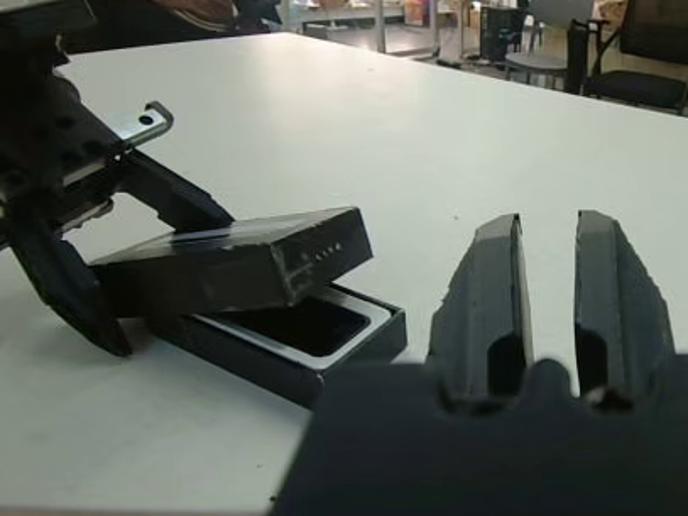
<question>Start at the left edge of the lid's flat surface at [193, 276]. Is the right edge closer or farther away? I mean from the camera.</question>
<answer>closer</answer>
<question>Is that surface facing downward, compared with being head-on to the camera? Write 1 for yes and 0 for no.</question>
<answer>1</answer>
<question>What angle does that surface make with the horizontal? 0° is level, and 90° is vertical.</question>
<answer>79 degrees</answer>
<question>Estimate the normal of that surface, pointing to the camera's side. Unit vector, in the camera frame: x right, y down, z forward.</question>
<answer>[-0.61, 0.31, -0.73]</answer>
